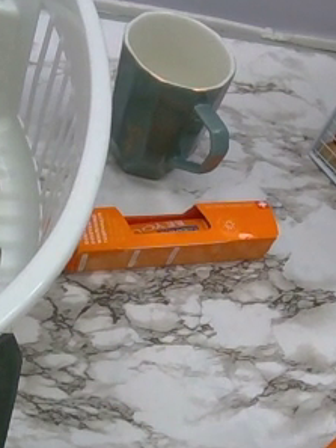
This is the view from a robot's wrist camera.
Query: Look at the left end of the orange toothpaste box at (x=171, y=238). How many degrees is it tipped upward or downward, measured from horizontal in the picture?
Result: 5° down
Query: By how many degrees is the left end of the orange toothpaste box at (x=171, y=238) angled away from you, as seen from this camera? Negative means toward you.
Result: -21
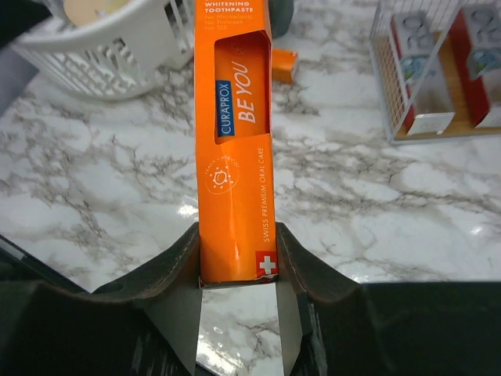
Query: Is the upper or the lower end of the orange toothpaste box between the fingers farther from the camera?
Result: upper
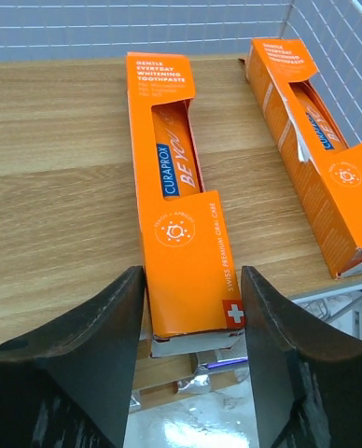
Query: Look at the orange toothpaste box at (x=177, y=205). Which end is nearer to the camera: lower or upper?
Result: lower
